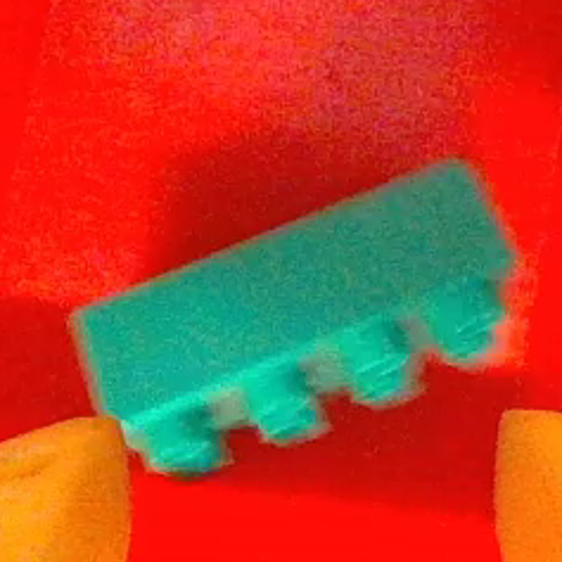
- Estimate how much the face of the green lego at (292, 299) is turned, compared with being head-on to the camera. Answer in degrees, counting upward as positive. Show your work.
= Normal (right, down, forward): x=-0.09, y=-0.34, z=-0.94
Result: 19
